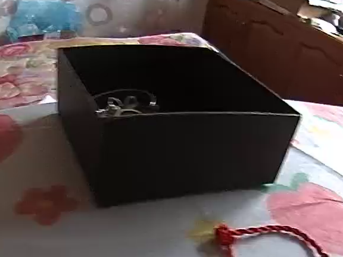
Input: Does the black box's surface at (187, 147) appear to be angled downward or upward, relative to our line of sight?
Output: Down.
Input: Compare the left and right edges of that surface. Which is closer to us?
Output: Left.
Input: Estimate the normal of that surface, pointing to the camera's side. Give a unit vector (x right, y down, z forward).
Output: (0.40, 0.50, -0.77)
